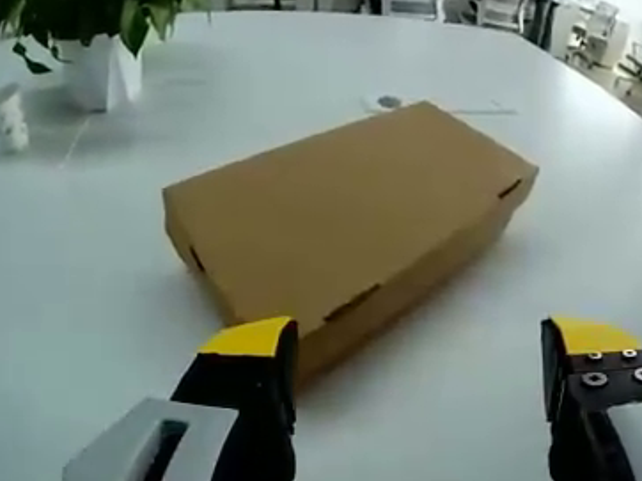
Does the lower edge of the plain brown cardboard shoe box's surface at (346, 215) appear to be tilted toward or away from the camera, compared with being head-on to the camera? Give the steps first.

Normal (right, down, forward): [0.02, -0.67, -0.75]
Result: toward

